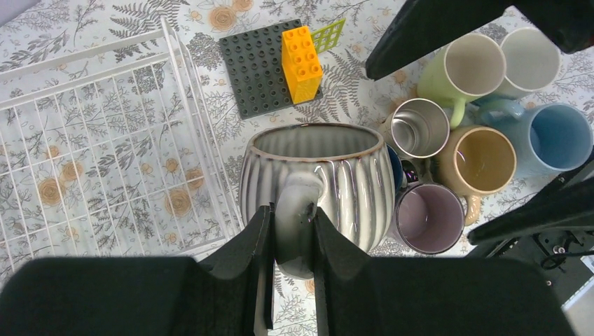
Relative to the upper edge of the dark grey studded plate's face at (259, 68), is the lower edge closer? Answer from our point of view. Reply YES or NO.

YES

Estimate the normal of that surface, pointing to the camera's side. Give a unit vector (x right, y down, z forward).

[0.03, -0.08, -1.00]

